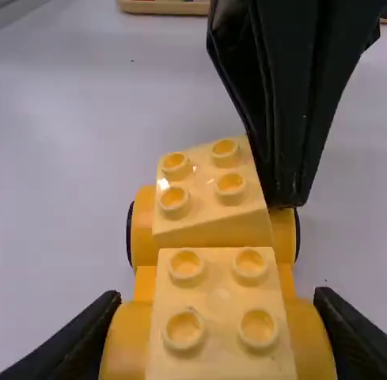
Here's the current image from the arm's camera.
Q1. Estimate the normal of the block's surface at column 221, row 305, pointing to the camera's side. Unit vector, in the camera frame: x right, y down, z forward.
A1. (-0.13, -0.73, -0.68)

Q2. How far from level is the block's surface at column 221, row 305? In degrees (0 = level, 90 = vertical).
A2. 5°

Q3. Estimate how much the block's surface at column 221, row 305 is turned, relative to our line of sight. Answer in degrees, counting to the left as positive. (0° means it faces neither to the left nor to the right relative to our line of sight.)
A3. 4

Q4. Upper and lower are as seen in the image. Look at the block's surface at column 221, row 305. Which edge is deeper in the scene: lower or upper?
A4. upper

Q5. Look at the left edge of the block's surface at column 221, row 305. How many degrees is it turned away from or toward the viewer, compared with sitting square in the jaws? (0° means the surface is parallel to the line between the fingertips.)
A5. 3° away

